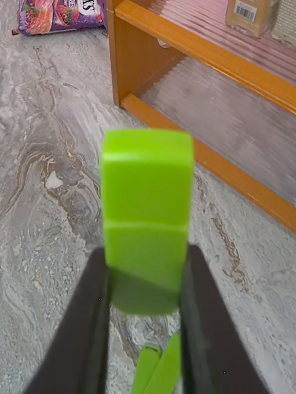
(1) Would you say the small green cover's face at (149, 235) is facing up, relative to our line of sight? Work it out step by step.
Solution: Normal (right, down, forward): (-0.06, 0.72, -0.69)
Result: No.
